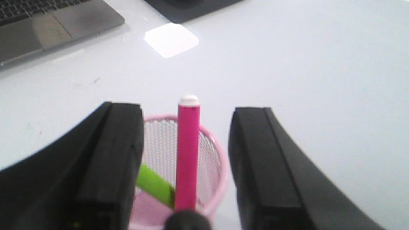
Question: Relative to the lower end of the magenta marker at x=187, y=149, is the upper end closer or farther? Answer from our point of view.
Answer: closer

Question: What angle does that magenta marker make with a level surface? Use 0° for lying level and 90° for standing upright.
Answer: 60°

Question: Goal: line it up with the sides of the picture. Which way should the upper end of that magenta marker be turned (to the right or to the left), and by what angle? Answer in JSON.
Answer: {"turn": "left", "degrees": 2}

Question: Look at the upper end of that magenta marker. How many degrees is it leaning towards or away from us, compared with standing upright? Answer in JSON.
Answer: {"direction": "away", "degrees": 30}

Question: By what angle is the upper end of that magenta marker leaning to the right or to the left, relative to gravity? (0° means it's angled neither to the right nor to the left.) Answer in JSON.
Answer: {"direction": "none", "degrees": 0}

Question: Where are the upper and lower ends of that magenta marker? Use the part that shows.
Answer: x=189, y=95 and x=186, y=210

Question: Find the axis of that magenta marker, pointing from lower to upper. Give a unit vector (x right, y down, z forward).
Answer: [0.04, -0.94, -0.33]

